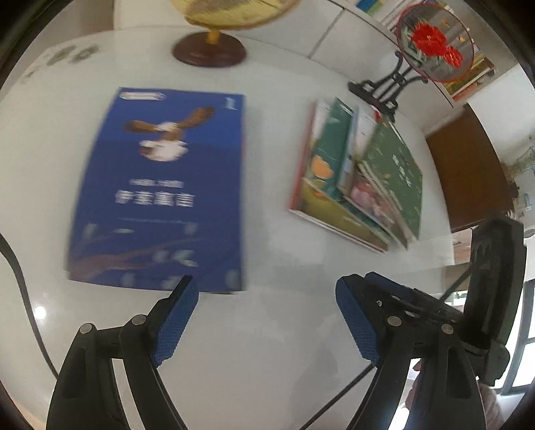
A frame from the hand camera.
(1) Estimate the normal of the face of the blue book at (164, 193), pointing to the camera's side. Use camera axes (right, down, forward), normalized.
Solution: (0.36, -0.29, -0.89)
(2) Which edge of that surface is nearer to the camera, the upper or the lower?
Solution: the lower edge
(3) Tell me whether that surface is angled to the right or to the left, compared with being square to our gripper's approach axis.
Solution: to the right
